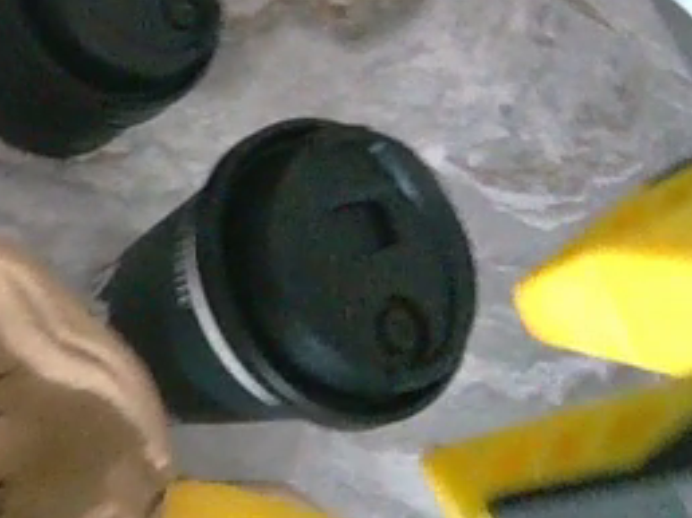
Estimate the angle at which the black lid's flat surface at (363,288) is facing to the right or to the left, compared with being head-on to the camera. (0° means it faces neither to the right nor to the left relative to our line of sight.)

42° right

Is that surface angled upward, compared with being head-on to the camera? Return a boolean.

True

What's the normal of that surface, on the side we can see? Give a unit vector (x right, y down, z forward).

x=0.65, y=-0.23, z=-0.73

